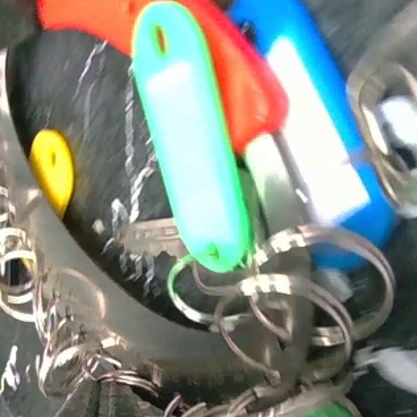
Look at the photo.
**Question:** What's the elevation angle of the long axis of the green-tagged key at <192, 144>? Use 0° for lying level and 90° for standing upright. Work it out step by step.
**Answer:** Ends: lower <224, 272>; upper <156, 2>
Axis, upper to lower (right, down, forward): x=0.26, y=0.97, z=0.04
Up: x=-0.72, y=0.18, z=-0.67
Result: 2 degrees

